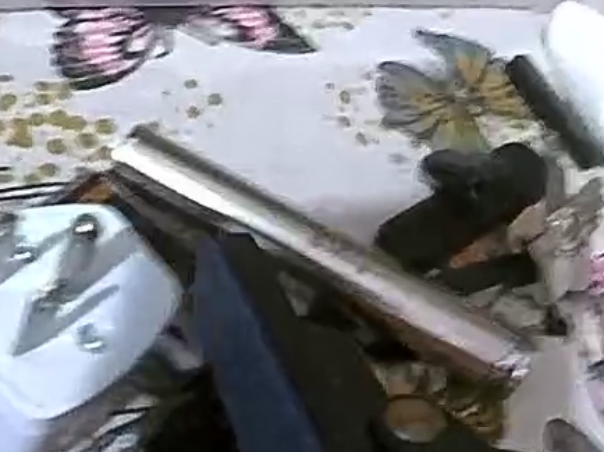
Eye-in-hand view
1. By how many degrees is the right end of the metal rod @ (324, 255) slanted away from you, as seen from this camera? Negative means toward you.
7
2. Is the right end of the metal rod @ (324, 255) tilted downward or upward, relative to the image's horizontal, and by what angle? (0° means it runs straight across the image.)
30 deg down
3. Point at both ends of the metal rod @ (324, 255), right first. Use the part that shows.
(524, 372) and (120, 136)
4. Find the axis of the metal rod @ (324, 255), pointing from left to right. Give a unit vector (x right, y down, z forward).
x=0.86, y=0.50, z=0.08
